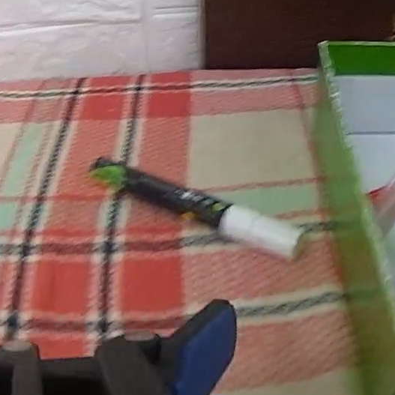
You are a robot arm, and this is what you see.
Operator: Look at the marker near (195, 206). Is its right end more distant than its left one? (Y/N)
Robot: N
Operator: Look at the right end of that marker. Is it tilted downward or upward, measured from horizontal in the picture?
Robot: down
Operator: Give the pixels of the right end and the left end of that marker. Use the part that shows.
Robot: (299, 247) and (92, 163)
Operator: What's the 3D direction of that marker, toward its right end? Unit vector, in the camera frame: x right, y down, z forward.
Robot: [0.81, 0.31, -0.49]
